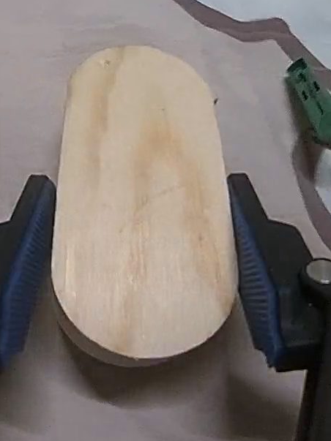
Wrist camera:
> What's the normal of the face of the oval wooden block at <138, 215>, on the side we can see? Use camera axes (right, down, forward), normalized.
[0.14, -0.38, -0.91]
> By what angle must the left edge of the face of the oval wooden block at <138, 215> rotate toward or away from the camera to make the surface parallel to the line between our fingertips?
Turn it 4 degrees away from the camera
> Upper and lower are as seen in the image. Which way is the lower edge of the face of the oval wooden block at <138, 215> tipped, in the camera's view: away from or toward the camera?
Toward
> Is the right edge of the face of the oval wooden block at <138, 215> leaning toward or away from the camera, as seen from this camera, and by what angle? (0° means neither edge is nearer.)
6 degrees away
